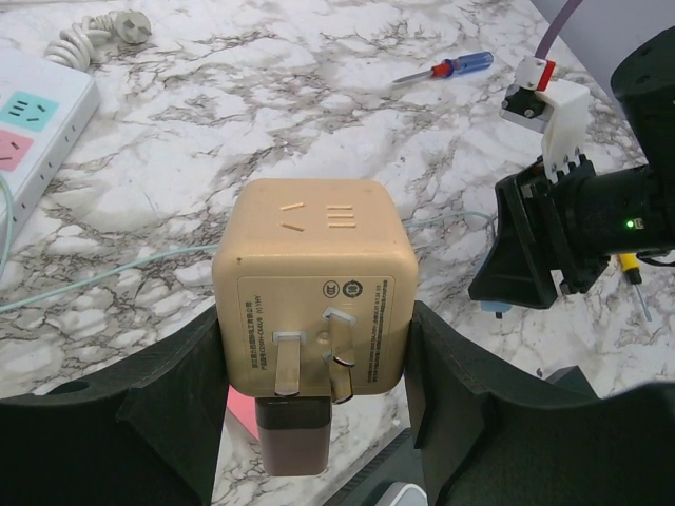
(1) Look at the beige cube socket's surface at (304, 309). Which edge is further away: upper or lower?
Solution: The lower edge
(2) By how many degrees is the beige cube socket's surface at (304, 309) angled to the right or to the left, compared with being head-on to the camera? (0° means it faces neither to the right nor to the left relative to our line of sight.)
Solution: To the right by 1 degree
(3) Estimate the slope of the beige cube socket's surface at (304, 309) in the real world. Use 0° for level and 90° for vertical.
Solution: 54 degrees
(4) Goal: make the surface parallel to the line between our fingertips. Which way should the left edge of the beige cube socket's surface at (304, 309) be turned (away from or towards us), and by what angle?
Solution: Turn it away from us by 5 degrees
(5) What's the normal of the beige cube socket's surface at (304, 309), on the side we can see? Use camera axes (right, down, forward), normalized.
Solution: (0.08, 0.47, -0.88)
